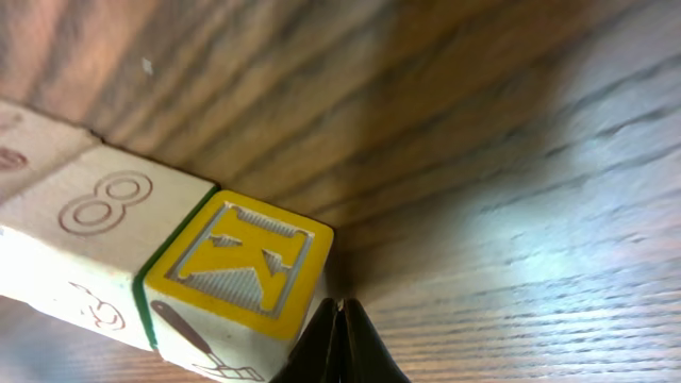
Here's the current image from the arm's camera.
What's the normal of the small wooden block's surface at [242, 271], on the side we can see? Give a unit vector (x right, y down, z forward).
(0.22, -0.66, -0.72)
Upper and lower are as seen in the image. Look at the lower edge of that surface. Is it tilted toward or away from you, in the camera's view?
Toward.
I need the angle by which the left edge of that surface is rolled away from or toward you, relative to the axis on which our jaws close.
Toward by 13 degrees.
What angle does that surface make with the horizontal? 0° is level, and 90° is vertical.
84 degrees.
